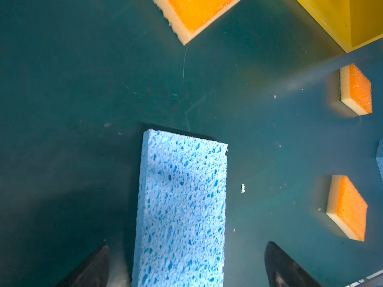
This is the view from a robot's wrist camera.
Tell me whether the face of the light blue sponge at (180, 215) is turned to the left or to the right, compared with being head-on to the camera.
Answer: to the right
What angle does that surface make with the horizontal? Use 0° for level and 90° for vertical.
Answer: 1 deg
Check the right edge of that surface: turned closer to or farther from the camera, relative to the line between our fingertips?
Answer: farther from the camera
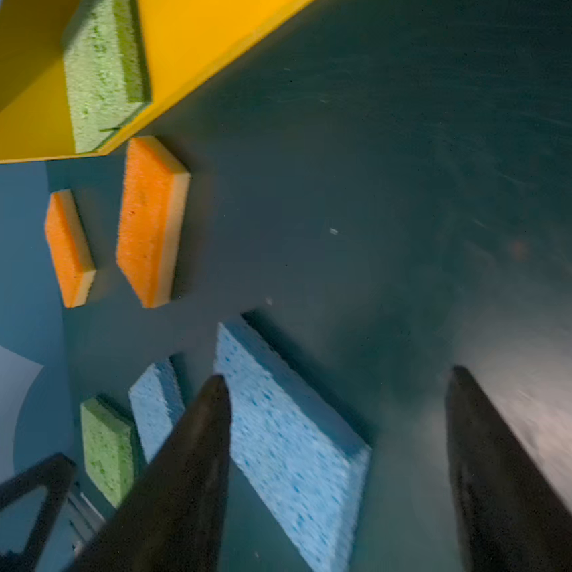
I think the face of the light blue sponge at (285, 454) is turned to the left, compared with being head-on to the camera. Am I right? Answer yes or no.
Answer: yes
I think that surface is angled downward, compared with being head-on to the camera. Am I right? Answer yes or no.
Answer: yes
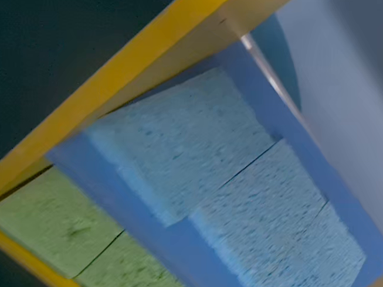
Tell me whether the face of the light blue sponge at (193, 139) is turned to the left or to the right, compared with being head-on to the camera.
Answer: to the right
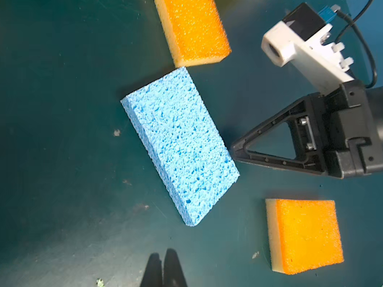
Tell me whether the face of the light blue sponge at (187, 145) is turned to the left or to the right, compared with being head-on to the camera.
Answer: to the right
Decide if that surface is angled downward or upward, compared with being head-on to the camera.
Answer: upward
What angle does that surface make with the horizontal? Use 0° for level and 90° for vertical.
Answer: 2 deg
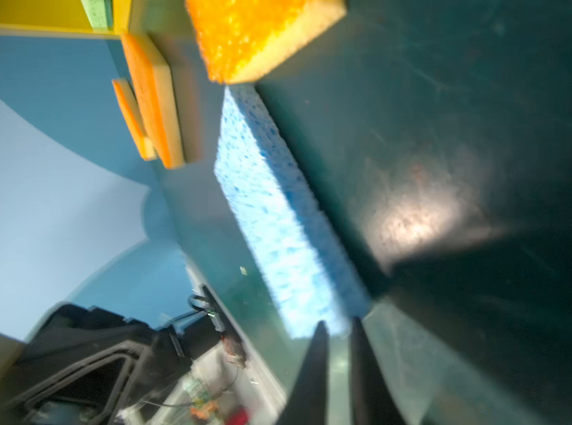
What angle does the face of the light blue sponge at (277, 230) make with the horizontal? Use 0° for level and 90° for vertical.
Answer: 3 deg
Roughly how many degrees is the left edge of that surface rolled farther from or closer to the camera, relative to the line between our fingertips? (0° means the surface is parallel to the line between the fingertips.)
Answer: 48 deg farther from the camera
